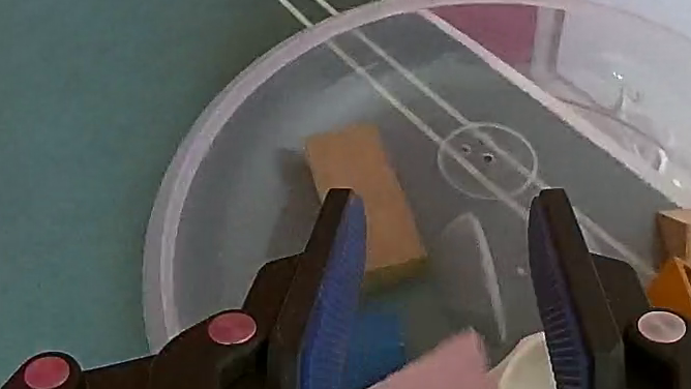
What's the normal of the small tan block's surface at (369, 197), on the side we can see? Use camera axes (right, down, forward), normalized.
x=-0.06, y=-0.56, z=-0.83
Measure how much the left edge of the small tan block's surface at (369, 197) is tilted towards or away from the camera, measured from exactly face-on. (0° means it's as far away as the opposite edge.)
away by 2 deg
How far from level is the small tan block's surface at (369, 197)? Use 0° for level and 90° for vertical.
1 deg
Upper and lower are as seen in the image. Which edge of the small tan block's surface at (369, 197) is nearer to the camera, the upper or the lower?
lower
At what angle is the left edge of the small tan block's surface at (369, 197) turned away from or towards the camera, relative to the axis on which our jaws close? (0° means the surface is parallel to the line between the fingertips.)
towards by 3 deg
